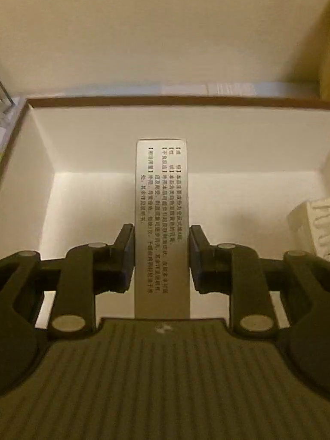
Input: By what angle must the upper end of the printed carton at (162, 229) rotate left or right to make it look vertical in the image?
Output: Turn it 1° left
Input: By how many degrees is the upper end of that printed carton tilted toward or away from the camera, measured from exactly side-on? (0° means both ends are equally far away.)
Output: 6° away
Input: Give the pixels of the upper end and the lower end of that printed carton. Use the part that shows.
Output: (163, 139) and (161, 319)
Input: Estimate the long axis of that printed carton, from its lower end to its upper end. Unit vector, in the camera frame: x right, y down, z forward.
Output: x=0.01, y=-0.99, z=0.12
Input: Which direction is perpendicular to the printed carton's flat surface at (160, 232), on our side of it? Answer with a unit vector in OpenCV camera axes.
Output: x=0.08, y=-0.12, z=-0.99
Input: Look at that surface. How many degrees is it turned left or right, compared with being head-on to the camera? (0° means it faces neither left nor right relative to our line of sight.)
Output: 4° right
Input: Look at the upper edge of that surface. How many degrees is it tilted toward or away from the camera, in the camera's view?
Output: 4° away
